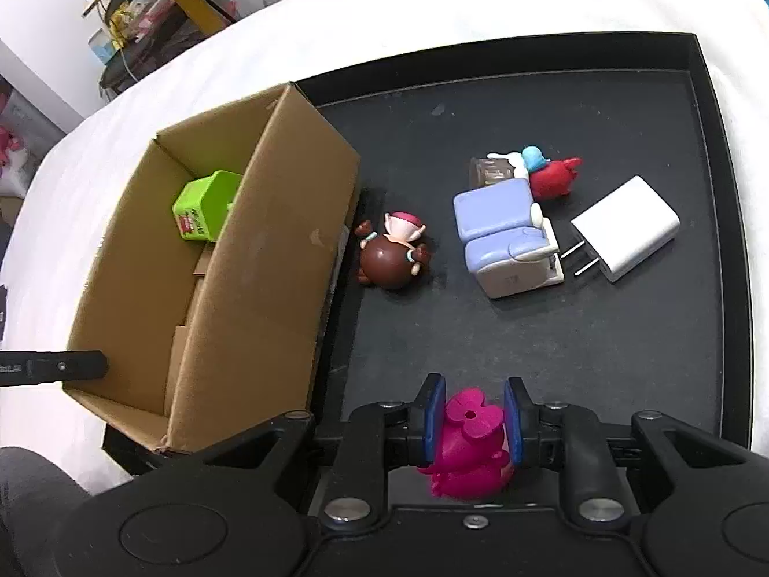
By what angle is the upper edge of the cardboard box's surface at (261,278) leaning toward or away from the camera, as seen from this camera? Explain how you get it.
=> Normal (right, down, forward): (0.83, 0.01, -0.55)
Result: 0°
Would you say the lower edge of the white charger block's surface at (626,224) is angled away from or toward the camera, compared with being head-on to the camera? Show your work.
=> Normal (right, down, forward): (-0.44, -0.32, -0.84)
Result: Toward the camera
